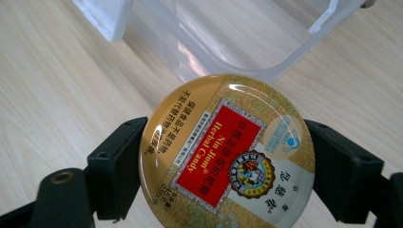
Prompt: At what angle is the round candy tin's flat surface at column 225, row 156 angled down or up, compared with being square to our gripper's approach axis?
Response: 28° up.

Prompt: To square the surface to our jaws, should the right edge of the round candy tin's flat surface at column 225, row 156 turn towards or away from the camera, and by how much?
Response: Turn it 1° away from the camera.

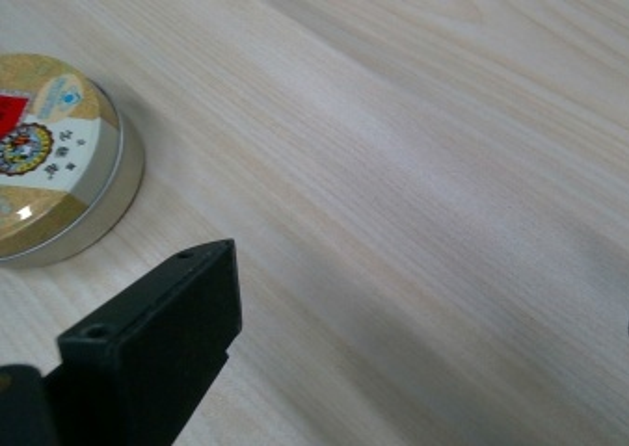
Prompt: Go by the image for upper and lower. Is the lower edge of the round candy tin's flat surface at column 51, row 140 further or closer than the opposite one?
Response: Closer.

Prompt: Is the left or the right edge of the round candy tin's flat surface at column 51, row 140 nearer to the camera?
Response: The right edge.

